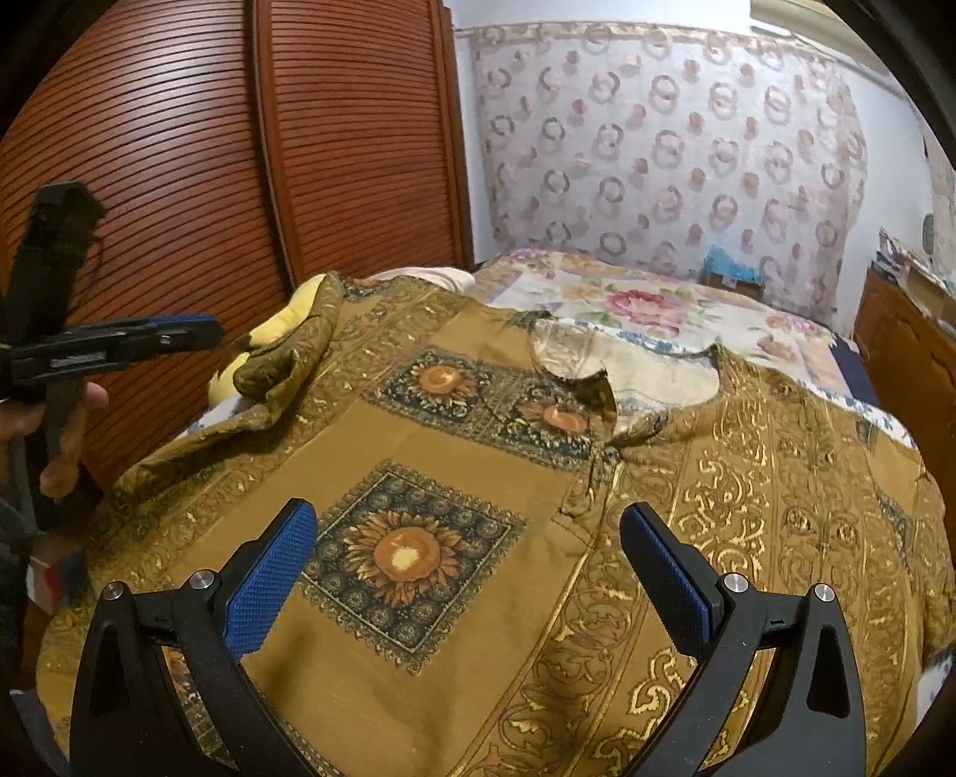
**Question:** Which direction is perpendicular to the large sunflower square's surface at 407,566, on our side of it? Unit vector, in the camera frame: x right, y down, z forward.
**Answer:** [-0.08, -0.81, -0.59]

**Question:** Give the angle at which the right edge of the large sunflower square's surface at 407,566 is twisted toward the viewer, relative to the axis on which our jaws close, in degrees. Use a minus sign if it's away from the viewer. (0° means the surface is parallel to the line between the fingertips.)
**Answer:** 5

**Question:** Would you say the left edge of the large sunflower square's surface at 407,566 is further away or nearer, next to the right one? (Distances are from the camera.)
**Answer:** Further away

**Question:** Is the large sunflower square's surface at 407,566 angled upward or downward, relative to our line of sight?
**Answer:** Upward

